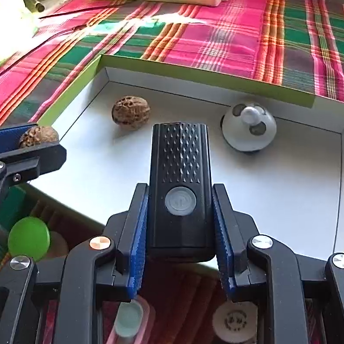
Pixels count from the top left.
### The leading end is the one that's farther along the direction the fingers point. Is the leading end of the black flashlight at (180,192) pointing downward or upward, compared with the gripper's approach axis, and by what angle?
37 degrees up

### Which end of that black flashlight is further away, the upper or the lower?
upper

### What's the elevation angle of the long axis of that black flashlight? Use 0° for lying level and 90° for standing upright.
3 degrees

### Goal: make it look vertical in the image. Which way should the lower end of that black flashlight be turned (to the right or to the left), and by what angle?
0 degrees

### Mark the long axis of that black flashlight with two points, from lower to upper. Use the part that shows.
(181,262) and (180,122)

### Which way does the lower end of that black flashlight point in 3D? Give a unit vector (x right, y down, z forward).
x=-0.01, y=0.88, z=-0.47

